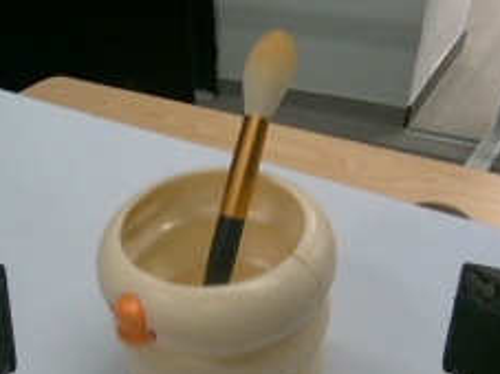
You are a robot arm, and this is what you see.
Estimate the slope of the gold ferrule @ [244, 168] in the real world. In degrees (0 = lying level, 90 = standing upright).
55 deg.
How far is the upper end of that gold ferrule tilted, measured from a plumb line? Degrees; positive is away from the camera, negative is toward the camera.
31
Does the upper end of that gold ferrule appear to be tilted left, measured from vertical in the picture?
No.
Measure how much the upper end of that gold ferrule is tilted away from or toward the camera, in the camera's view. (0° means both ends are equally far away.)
Toward the camera by 1 deg.
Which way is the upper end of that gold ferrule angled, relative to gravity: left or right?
Right.
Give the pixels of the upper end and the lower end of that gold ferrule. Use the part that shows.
[257, 116] and [231, 217]
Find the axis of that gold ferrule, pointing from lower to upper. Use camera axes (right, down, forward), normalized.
[0.25, -0.97, -0.05]
